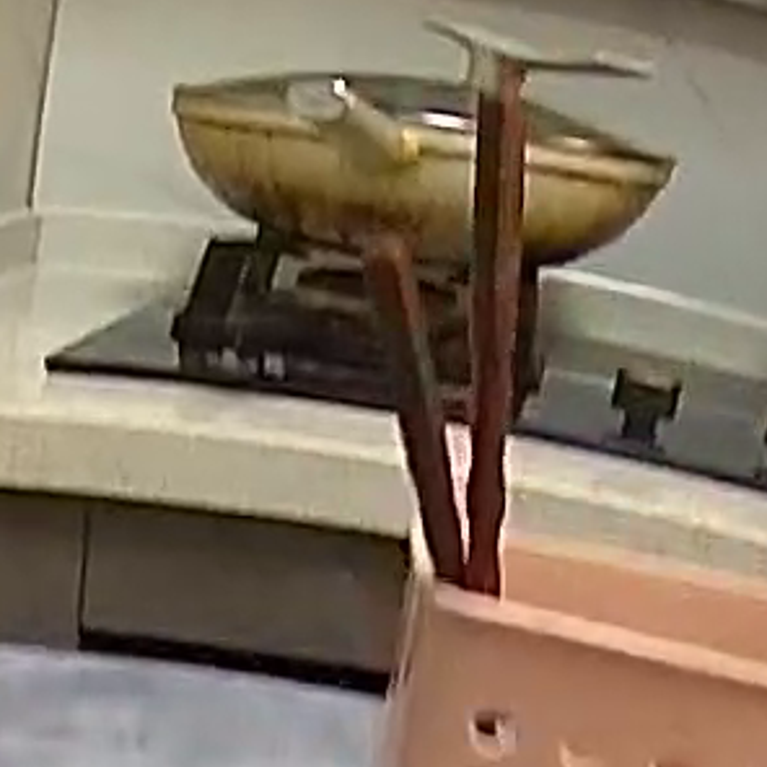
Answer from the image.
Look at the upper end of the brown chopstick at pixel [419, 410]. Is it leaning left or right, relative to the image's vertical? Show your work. Ends: upper [383, 234]; lower [454, 588]
Result: Left.
